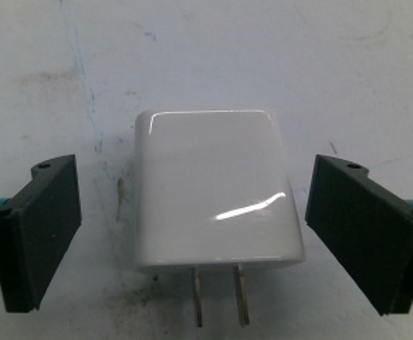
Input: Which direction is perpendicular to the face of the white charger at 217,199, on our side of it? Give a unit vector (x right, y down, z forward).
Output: x=0.12, y=-0.44, z=-0.89
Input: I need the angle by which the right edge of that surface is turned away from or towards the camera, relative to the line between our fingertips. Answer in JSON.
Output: {"direction": "none", "degrees": 0}
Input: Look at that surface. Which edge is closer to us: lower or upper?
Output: the lower edge
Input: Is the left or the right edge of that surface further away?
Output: the right edge
